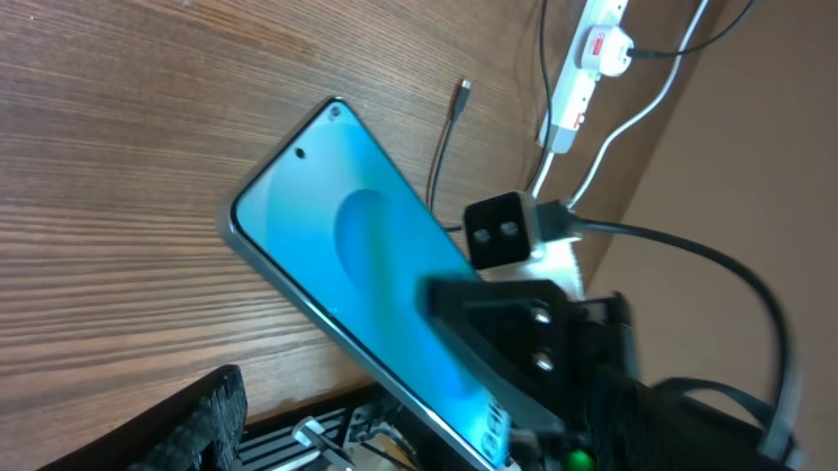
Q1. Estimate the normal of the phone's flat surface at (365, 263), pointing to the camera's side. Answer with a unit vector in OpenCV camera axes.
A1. (0.75, -0.17, -0.64)

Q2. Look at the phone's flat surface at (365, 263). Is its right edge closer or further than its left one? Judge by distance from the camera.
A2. Further

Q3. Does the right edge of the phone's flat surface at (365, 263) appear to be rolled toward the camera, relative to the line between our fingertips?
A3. Nope

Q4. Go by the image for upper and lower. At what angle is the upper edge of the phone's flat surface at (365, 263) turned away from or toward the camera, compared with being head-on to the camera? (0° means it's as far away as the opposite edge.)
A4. Away from the camera by 10 degrees

